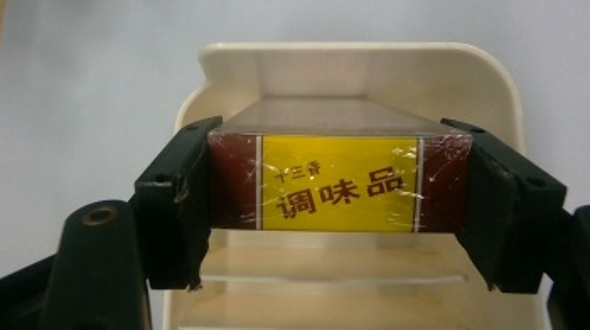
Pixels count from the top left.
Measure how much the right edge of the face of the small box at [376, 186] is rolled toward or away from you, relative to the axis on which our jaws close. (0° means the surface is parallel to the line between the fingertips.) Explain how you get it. Normal (right, down, forward): [0.05, 0.32, -0.95]
Line between the fingertips: [1.00, 0.00, 0.01]
Result: away by 2°
